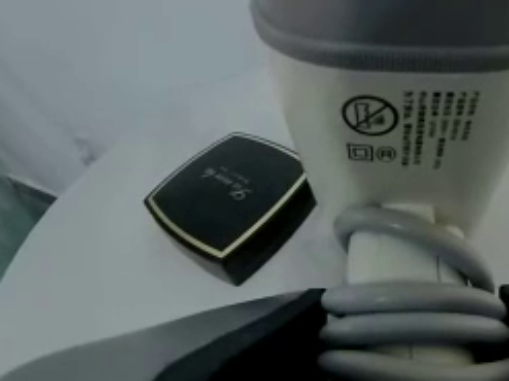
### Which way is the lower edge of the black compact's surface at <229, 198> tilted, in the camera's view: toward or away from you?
toward

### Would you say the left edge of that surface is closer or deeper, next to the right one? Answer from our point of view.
deeper

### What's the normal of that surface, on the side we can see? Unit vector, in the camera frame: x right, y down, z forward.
(-0.26, -0.65, -0.72)

